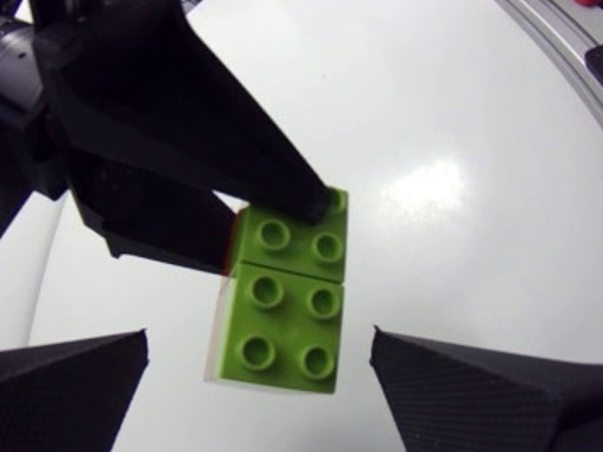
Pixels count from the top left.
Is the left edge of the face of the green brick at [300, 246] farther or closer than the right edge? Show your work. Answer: Normal (right, down, forward): [0.27, -0.36, -0.89]
Result: closer
